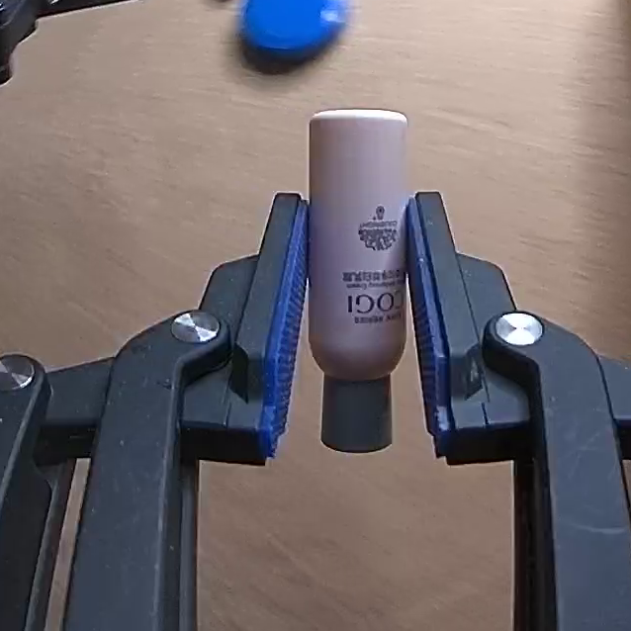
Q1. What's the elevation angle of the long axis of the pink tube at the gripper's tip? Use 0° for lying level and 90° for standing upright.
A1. 20°

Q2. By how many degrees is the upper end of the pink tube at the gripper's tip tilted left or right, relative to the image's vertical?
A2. 0°

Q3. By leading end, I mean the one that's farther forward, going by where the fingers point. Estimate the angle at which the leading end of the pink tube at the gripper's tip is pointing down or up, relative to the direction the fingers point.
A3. Up by 63°

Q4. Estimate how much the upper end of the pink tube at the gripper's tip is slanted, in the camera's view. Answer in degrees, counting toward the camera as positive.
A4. 10

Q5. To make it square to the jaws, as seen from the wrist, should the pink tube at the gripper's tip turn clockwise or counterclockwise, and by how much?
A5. 0°

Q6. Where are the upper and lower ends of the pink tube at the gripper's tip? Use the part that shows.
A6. (360, 109) and (359, 451)

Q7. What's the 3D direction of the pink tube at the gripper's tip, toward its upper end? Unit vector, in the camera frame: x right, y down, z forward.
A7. [0.00, -0.98, -0.21]

